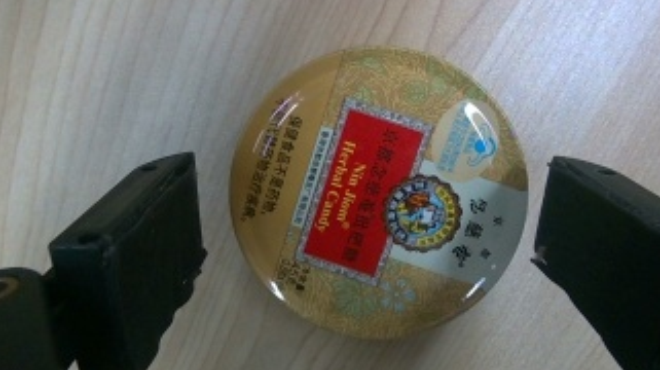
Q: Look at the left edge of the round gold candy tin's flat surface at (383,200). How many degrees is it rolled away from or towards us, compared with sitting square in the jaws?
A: away by 4°
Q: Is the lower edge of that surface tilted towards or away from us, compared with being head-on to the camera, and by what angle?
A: away by 12°
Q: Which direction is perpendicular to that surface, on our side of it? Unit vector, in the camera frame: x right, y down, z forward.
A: [-0.07, 0.18, -0.98]
